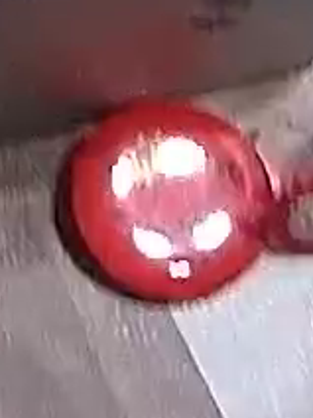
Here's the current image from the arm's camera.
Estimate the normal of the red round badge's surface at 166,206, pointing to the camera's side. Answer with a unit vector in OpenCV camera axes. [0.33, -0.27, -0.90]
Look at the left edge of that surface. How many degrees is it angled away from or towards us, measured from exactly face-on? Towards by 21 degrees.
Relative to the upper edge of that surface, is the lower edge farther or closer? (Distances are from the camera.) Closer.
